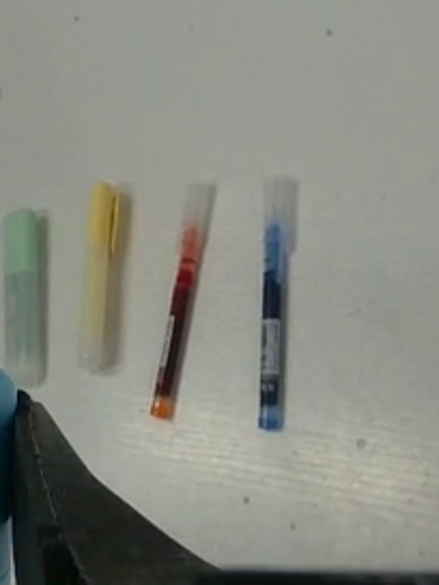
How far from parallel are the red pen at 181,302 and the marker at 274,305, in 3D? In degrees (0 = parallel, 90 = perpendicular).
7°

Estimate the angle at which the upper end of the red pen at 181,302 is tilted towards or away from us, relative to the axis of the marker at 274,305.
towards us by 4°

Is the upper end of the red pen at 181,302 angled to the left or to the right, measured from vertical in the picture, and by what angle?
to the right by 10°

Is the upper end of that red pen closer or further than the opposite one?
further

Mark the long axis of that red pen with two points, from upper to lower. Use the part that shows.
203,184 and 160,418

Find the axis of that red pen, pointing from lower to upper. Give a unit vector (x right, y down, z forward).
(0.16, -0.94, 0.29)

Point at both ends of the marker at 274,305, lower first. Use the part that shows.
268,430 and 280,179

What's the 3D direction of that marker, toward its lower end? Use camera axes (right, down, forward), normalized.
(-0.06, 0.93, -0.35)

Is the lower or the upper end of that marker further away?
the upper end

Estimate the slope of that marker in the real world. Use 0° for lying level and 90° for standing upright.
2°

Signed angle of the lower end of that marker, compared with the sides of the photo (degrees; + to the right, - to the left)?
-3

